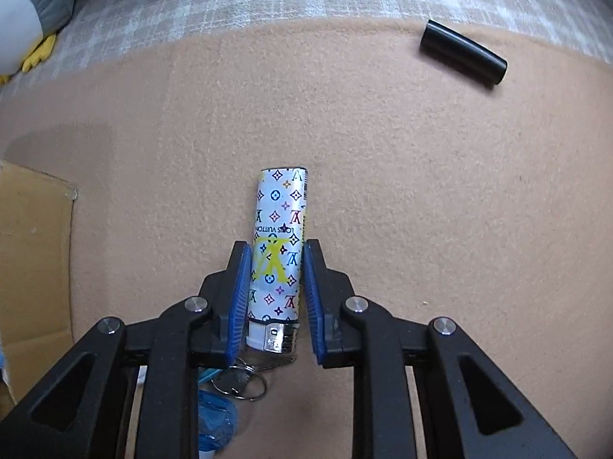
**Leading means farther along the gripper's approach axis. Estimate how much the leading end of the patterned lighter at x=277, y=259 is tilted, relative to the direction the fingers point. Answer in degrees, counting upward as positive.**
57

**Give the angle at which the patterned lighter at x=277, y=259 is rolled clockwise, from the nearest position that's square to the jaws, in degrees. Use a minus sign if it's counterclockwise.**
3

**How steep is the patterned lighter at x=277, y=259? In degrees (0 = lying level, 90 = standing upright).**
5 degrees

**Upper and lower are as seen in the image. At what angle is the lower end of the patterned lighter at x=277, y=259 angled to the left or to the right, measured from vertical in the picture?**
3 degrees left

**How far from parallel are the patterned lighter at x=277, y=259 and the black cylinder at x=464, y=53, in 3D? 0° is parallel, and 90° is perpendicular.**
61 degrees

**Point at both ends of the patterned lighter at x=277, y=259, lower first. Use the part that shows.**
x=272, y=352 and x=281, y=166

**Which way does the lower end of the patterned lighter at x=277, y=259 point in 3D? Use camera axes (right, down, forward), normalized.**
(-0.03, 0.99, -0.14)

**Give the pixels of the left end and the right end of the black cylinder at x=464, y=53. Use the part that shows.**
x=423, y=32 and x=503, y=77

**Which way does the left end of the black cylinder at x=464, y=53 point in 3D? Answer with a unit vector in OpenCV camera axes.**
(-0.86, -0.50, 0.07)

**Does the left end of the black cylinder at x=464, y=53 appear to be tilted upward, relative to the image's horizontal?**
yes

